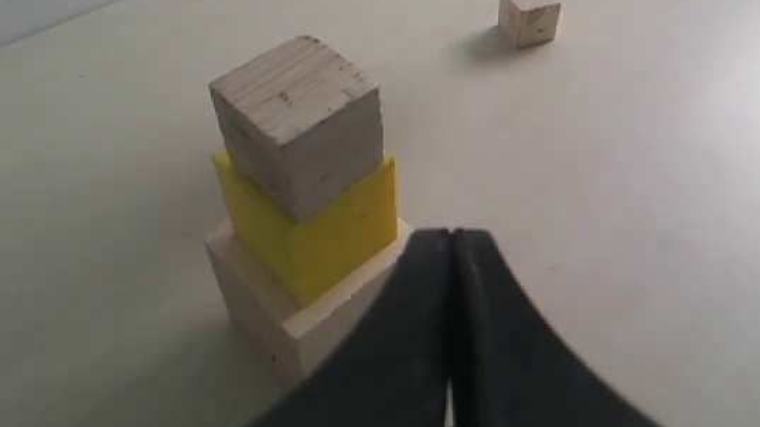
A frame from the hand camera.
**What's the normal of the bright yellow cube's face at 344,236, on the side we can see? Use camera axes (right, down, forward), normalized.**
x=0.62, y=0.61, z=-0.50

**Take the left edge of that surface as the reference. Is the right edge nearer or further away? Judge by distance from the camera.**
further away

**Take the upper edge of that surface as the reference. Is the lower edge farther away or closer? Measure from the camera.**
farther away

